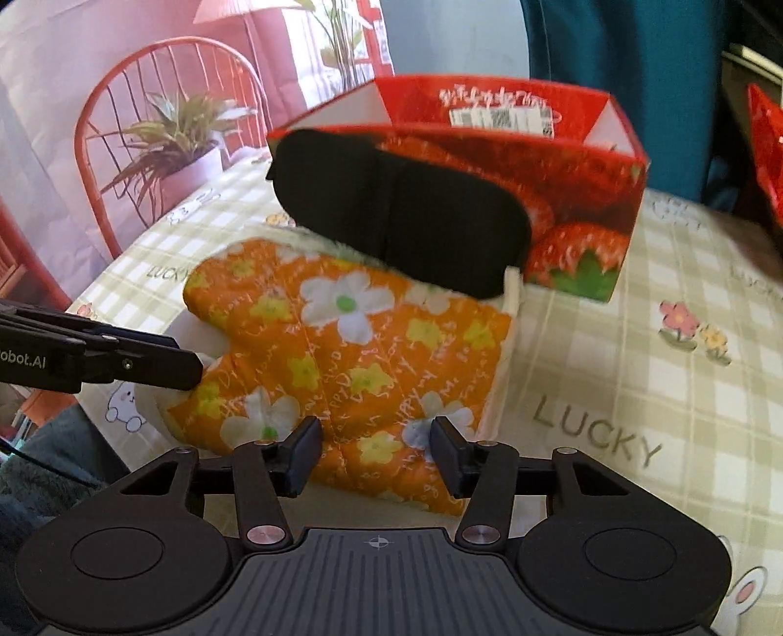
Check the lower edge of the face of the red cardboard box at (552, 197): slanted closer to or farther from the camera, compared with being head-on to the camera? farther
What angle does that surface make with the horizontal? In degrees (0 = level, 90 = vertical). 90°
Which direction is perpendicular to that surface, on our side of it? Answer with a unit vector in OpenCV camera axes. [-0.41, 0.71, -0.58]
